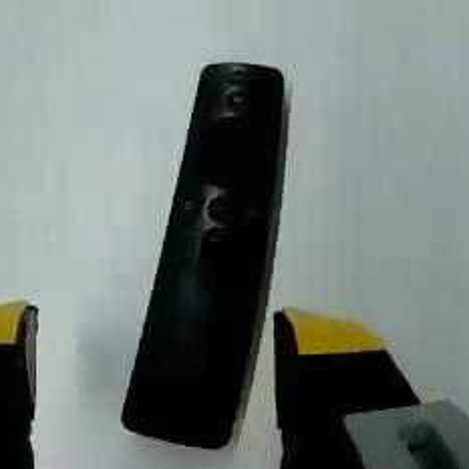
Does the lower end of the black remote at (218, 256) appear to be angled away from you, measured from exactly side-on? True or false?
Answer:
False.
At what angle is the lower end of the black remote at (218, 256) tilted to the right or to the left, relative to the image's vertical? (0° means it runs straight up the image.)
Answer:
10 degrees left.
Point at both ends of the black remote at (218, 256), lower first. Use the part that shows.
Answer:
(177, 444) and (247, 63)
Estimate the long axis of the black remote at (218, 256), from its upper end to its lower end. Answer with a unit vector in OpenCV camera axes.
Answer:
[-0.14, 0.95, -0.27]
